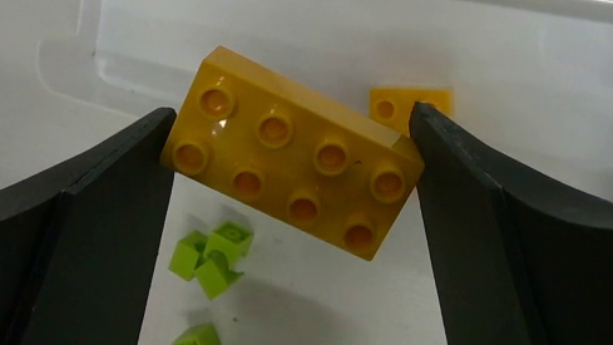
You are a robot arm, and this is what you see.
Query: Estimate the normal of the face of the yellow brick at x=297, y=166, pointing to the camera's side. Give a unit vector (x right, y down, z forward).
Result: [-0.02, 0.33, -0.94]
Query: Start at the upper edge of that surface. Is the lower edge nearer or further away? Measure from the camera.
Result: further away
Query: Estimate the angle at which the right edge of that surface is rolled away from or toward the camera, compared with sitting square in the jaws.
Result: 0 degrees
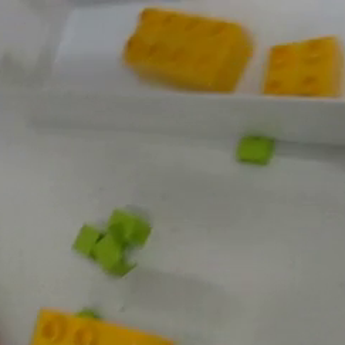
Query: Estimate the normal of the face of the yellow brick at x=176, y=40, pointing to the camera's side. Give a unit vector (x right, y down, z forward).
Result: [-0.51, -0.38, -0.77]
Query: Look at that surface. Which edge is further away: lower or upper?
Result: upper
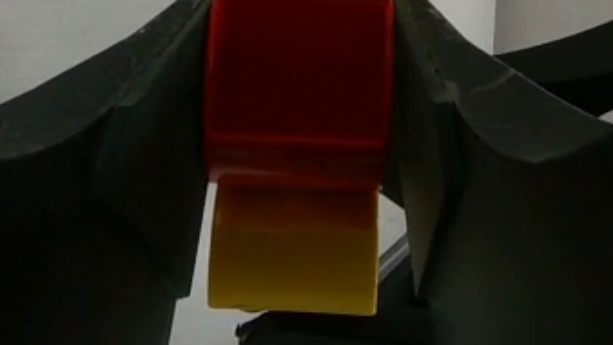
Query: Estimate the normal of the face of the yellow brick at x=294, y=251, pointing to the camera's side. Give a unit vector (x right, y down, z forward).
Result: [0.03, 0.20, -0.98]
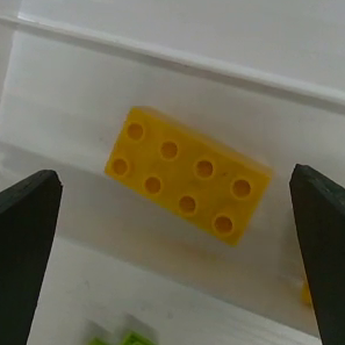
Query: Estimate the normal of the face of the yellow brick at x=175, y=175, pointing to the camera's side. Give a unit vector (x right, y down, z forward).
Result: [-0.32, 0.15, -0.94]
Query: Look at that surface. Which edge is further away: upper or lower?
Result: lower
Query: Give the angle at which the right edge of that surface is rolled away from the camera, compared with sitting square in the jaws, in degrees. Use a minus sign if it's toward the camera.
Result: -16
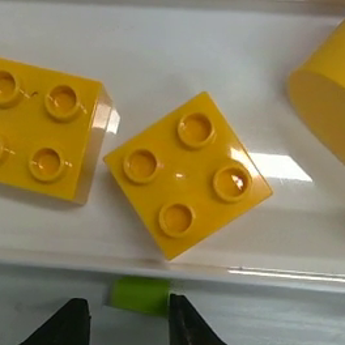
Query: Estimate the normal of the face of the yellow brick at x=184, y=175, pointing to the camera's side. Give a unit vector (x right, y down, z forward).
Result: [-0.01, -0.12, -0.99]
